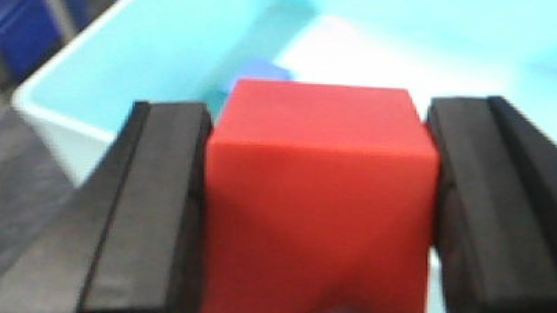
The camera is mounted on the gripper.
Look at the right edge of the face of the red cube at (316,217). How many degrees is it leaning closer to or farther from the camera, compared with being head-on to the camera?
1° closer to the camera.

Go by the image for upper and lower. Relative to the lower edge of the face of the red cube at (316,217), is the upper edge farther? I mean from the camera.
Nope.

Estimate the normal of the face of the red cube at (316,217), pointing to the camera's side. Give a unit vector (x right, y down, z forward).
[-0.06, 0.54, -0.84]

